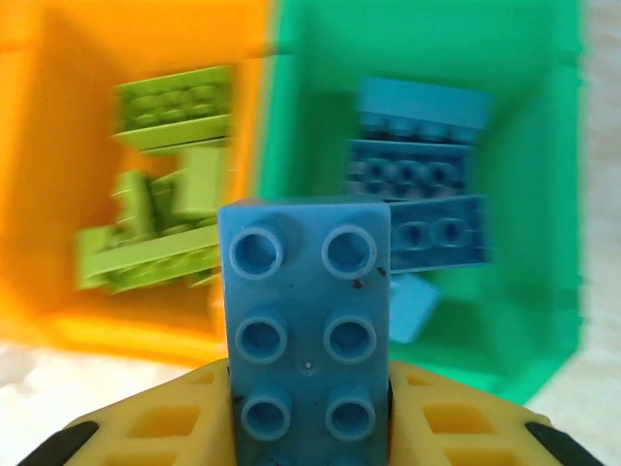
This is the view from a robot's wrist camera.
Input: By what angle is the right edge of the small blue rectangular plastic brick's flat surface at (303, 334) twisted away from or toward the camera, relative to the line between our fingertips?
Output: Toward the camera by 2 degrees.
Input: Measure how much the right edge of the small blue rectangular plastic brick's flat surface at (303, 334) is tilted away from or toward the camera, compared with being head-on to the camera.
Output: Toward the camera by 3 degrees.
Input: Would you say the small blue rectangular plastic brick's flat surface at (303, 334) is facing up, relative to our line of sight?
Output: No.
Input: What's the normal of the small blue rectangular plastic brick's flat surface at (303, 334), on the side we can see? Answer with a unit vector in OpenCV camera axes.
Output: (-0.04, 0.13, -0.99)
